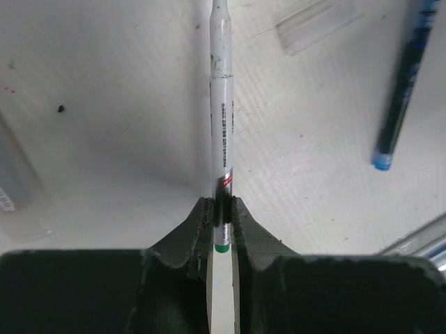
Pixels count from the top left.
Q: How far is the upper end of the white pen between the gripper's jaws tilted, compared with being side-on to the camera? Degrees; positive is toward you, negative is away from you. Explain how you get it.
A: Ends: upper (x=220, y=0); lower (x=223, y=252)
Axis, lower to upper (right, down, forward): [-0.01, -0.89, -0.46]
Result: 24
